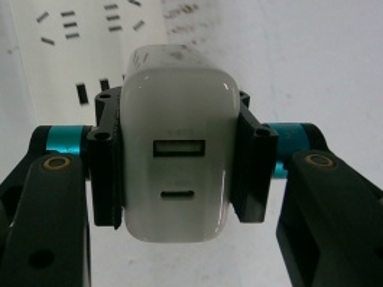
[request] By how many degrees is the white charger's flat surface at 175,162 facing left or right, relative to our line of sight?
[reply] 9° right
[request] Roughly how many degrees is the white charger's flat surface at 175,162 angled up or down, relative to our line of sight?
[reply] 24° down
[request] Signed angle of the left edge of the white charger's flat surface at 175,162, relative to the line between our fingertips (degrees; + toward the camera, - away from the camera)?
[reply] 2
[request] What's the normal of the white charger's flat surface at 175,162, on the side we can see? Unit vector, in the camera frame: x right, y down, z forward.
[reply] (0.19, 0.36, -0.92)
